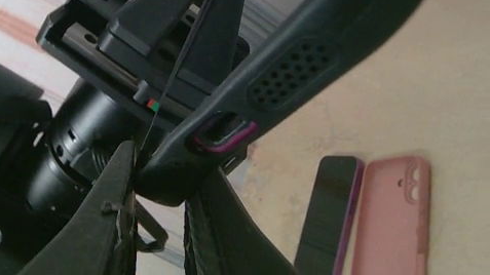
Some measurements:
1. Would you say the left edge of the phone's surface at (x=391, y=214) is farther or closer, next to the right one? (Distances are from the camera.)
Farther
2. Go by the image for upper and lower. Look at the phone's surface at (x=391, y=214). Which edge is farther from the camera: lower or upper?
Upper
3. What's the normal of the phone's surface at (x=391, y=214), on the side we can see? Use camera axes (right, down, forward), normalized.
[-0.83, -0.39, -0.40]
